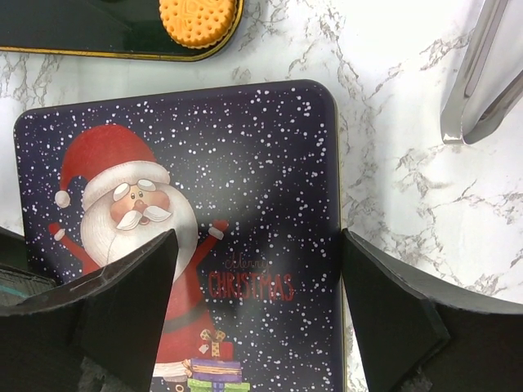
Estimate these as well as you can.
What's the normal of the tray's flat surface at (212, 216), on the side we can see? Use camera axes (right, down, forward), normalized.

[-0.20, 0.08, -0.98]

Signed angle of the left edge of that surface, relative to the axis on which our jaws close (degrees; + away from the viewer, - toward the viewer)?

12

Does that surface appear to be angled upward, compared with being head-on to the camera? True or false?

false

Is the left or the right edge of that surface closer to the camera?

the right edge

